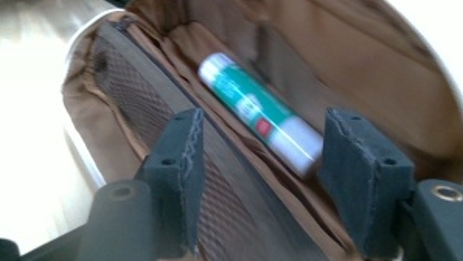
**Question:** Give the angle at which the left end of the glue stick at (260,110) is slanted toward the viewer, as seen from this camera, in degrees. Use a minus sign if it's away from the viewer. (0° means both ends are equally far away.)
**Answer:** -29

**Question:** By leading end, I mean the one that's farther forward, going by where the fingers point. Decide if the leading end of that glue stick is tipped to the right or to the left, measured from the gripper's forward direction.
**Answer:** Left.

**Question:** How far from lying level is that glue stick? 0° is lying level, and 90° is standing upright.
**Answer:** 1 degree.

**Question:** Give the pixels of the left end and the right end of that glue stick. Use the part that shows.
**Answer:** (206,59) and (316,163)

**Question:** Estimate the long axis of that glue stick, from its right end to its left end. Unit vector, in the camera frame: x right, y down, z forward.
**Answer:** (-0.60, -0.64, 0.48)

